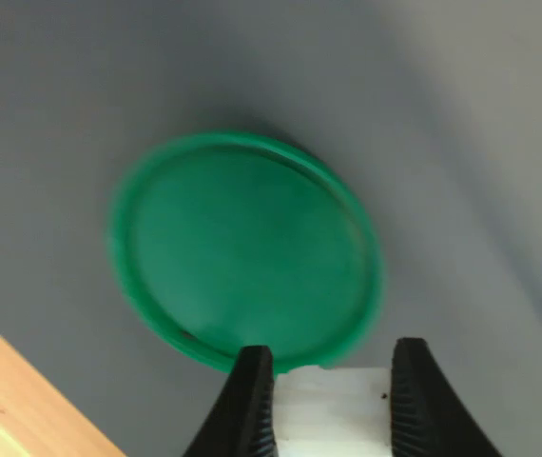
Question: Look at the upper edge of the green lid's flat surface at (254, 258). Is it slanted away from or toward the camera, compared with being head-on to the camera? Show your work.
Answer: Normal (right, down, forward): [-0.23, 0.44, -0.87]
Result: Toward.

